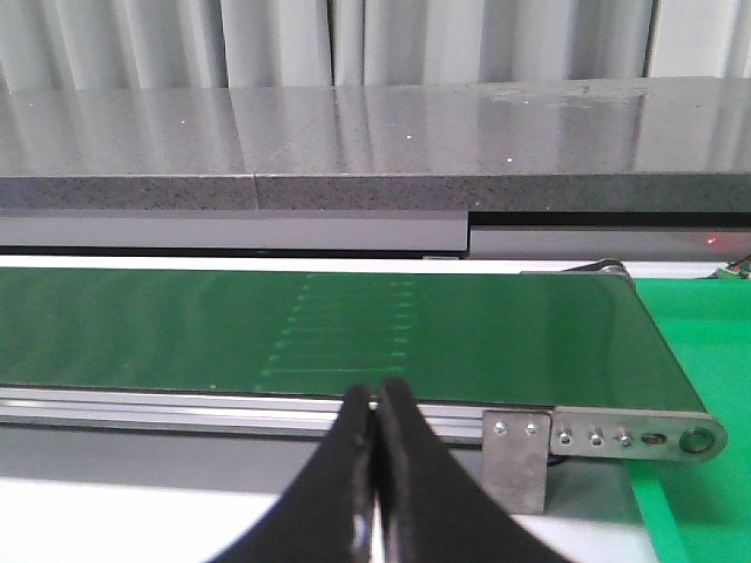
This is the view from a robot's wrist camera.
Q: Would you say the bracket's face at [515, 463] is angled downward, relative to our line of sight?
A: yep
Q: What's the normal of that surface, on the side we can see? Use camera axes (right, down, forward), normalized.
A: (-0.23, 0.45, -0.86)
